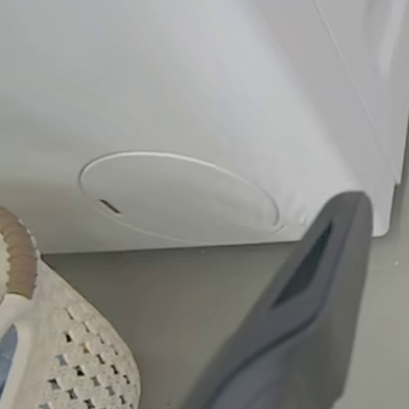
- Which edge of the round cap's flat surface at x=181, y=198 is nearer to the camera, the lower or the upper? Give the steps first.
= Normal (right, down, forward): [-0.22, 0.87, -0.44]
Result: Upper.
